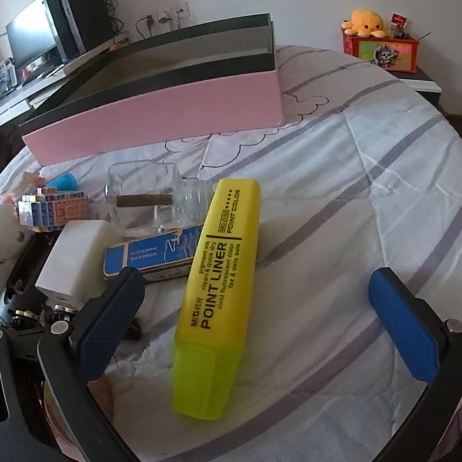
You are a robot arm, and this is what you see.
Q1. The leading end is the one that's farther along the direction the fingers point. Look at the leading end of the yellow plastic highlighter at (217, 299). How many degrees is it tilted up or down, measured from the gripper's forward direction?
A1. up by 41 degrees

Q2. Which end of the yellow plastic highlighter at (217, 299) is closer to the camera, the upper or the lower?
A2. lower

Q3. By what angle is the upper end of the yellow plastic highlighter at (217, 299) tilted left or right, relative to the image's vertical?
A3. right by 11 degrees

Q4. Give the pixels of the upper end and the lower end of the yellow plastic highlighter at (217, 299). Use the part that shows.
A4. (242, 177) and (195, 419)

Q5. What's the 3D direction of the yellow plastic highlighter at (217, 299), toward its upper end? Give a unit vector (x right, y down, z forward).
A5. (0.18, -0.88, 0.43)

